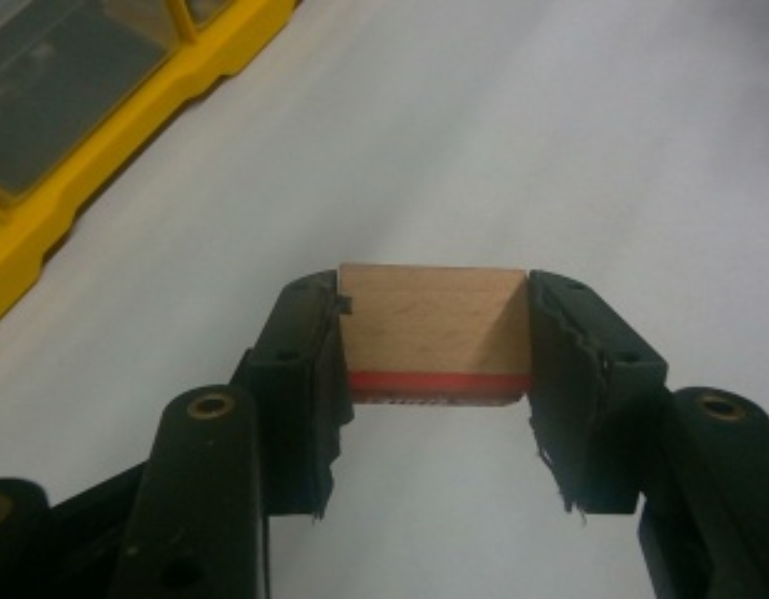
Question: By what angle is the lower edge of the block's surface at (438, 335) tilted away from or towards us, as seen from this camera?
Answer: Towards by 15°

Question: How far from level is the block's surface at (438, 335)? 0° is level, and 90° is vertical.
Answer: 6°

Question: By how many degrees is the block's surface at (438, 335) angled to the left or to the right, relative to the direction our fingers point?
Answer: Right by 3°

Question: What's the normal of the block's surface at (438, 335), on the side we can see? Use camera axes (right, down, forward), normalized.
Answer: [0.04, -0.32, -0.95]

